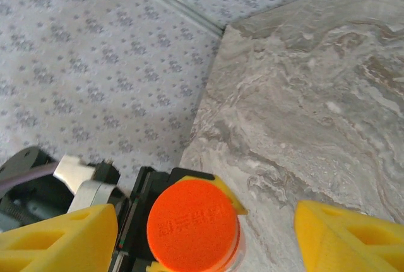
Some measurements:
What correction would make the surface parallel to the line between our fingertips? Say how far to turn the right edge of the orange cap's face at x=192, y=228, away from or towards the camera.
Turn it 7 degrees away from the camera
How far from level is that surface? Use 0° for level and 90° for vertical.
44 degrees
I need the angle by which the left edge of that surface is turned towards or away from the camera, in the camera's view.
10 degrees away
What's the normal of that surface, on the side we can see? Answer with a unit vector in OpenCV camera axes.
(-0.14, -0.45, -0.88)
